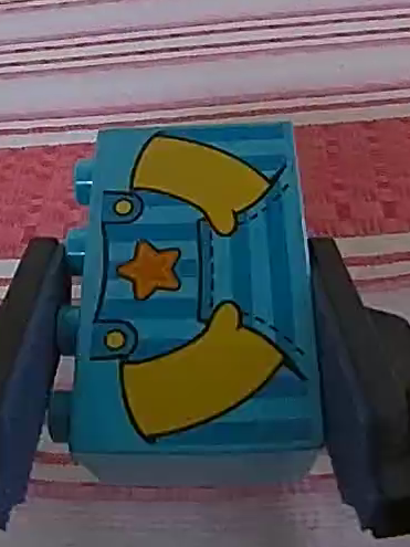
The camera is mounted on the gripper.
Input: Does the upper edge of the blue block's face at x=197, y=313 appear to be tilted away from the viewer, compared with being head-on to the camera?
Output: Yes.
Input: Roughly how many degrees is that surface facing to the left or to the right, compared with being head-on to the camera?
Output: 3° left.
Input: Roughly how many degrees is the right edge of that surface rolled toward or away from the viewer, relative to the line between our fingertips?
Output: 4° toward.
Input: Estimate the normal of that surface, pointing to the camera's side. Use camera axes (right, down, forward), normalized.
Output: (-0.04, -0.46, -0.89)
